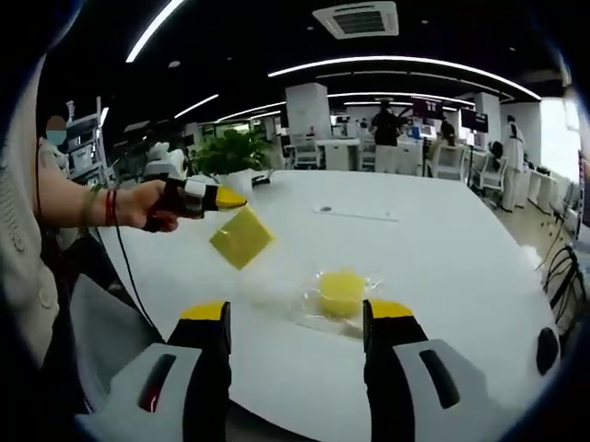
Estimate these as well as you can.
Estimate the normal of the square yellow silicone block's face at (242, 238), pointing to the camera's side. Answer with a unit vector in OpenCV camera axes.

[0.15, -0.20, -0.97]

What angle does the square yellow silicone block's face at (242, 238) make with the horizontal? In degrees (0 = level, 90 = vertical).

54 degrees

